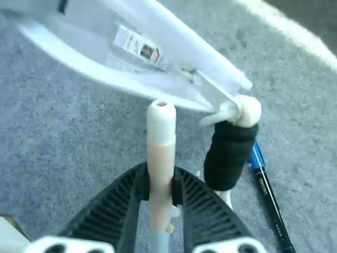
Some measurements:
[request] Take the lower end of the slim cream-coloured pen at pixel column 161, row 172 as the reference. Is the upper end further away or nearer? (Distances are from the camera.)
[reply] Nearer
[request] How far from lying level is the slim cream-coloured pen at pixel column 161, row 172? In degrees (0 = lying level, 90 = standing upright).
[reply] 47 deg
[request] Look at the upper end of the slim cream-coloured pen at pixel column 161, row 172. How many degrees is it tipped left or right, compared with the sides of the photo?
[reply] Right by 1 deg
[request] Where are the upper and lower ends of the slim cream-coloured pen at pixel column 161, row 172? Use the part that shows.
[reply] column 162, row 101 and column 160, row 252
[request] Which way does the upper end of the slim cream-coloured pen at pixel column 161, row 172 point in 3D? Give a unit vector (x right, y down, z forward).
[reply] [0.02, -0.94, -0.35]
